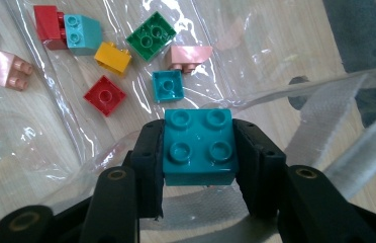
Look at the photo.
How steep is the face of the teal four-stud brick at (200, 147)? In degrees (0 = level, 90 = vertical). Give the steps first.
Normal (right, down, forward): x=0.00, y=-0.50, z=-0.87
Up: x=0.28, y=0.02, z=-0.96
Result: 35°

